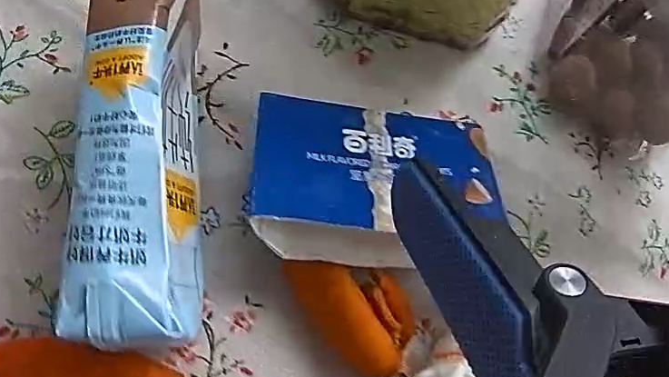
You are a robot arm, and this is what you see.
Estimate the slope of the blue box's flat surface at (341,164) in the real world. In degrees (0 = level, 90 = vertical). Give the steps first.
Normal (right, down, forward): x=0.27, y=-0.57, z=-0.78
Up: x=0.31, y=-0.26, z=-0.91
Result: 19°
